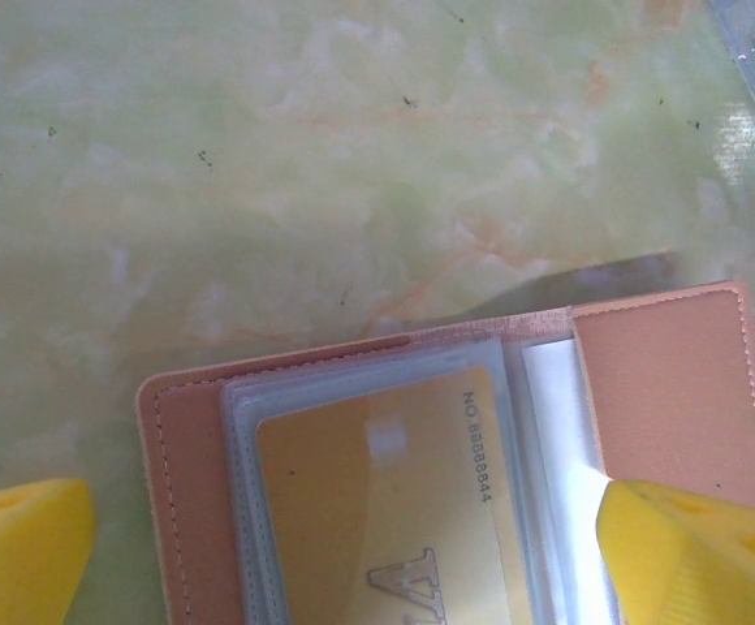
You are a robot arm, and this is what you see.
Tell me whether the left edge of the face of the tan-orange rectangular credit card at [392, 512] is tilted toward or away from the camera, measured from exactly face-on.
Toward the camera.
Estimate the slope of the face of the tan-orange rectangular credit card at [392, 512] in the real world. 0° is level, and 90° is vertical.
1°.
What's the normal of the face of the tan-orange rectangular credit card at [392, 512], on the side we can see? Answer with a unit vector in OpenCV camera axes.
x=0.44, y=-0.09, z=-0.90
